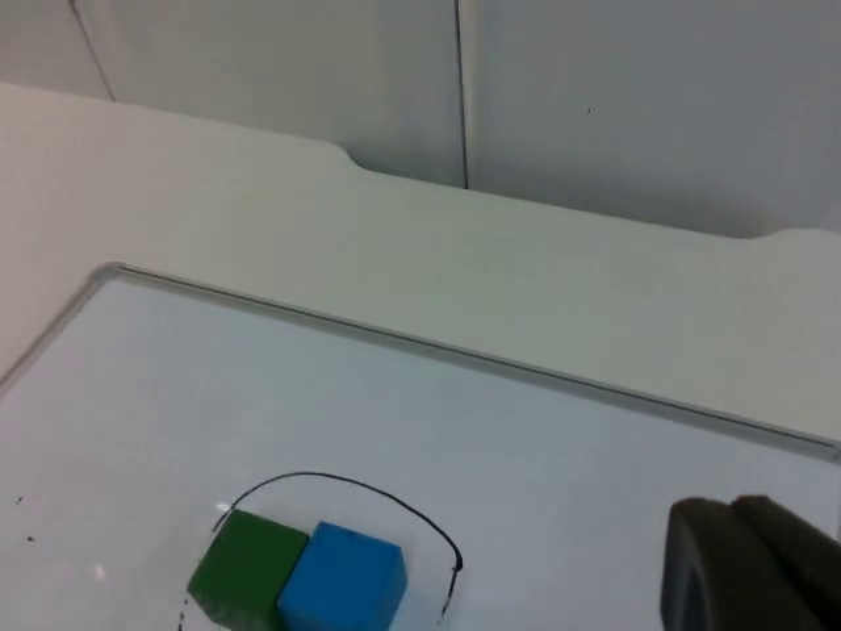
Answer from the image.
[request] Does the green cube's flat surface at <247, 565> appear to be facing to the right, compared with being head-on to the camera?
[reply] No.
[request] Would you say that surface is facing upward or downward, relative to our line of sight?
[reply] Upward.
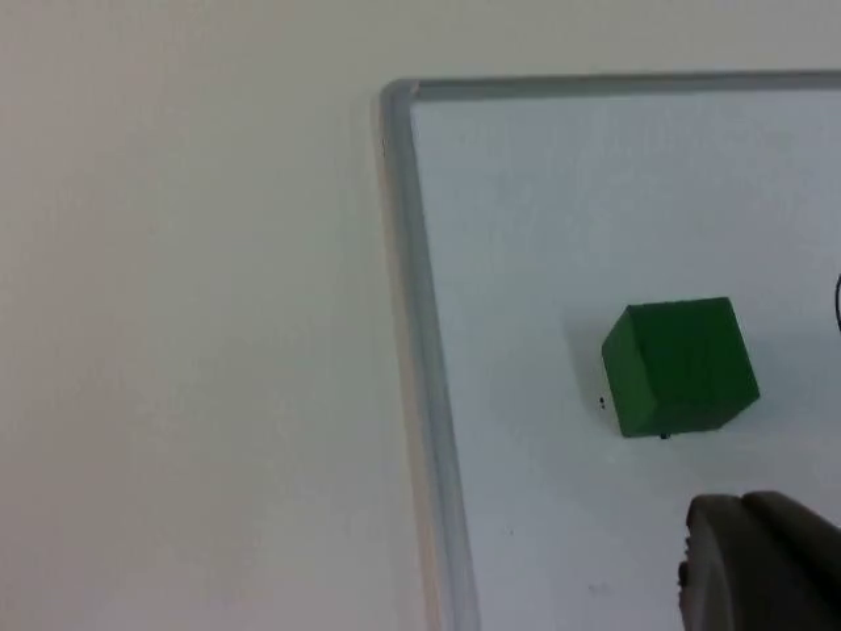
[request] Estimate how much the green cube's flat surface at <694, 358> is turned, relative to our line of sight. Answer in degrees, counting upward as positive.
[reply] 24
